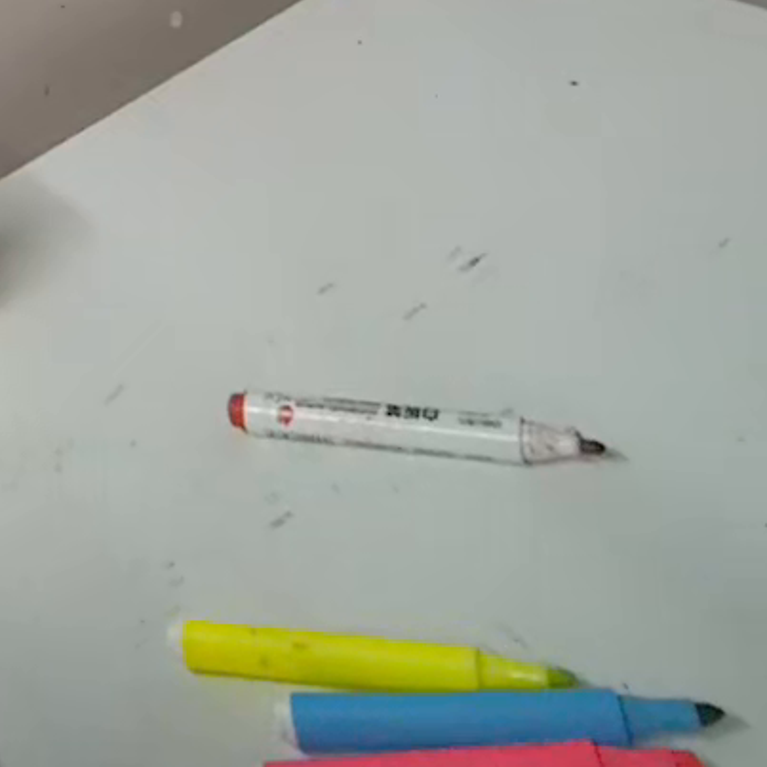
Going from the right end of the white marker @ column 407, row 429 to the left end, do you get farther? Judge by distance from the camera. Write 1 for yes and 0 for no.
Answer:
1
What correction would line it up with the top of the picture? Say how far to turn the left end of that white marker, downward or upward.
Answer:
Turn it downward by 6°
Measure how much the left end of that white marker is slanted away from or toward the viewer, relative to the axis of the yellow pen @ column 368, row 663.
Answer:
Away from the viewer by 3°
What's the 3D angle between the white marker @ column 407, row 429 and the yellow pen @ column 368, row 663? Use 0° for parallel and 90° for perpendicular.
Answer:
7°
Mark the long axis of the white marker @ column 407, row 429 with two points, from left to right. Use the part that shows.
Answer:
column 229, row 410 and column 605, row 449
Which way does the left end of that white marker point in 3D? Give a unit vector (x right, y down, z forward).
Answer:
x=-0.98, y=-0.02, z=0.21
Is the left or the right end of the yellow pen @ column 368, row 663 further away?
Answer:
The left end
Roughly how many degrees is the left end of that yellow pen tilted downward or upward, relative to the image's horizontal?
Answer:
Upward by 5°
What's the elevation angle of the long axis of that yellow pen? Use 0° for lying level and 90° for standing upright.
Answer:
1°
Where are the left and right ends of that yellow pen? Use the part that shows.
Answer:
column 180, row 648 and column 576, row 680
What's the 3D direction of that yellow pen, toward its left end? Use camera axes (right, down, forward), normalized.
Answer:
x=-0.99, y=0.08, z=0.14
